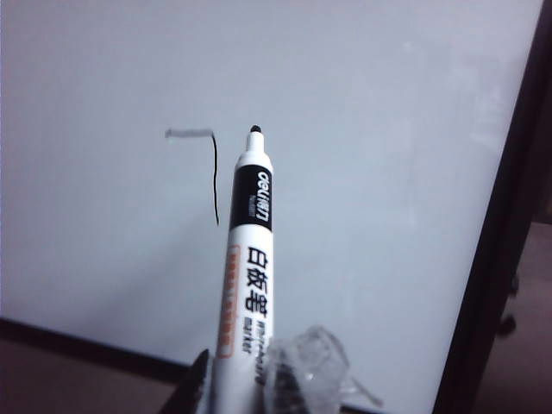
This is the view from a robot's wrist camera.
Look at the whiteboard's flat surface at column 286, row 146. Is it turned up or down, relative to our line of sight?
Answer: down
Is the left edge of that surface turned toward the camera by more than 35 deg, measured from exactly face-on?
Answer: no
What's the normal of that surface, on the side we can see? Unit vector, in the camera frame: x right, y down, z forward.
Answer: [-0.26, 0.35, -0.90]
